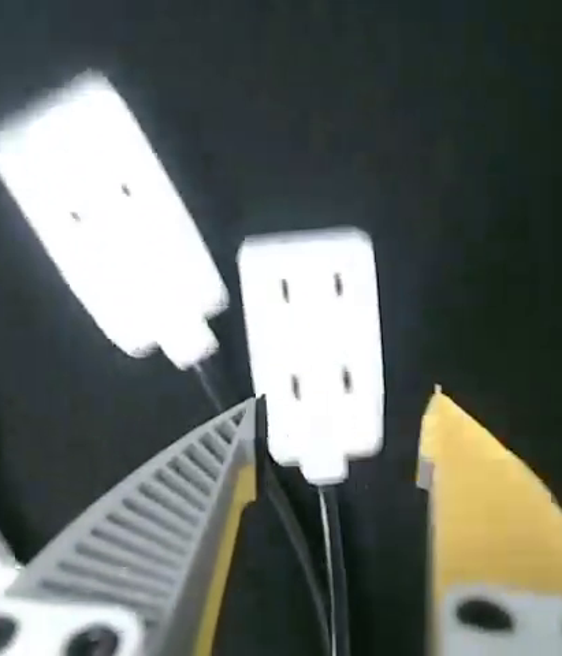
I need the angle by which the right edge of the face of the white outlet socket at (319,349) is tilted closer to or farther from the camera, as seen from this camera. 8 degrees farther
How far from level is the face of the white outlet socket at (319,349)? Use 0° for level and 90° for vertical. 1 degree
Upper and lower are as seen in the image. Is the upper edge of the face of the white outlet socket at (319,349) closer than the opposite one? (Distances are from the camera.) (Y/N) Y
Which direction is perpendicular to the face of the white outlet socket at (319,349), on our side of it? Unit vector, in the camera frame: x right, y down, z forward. x=0.07, y=0.12, z=-0.99
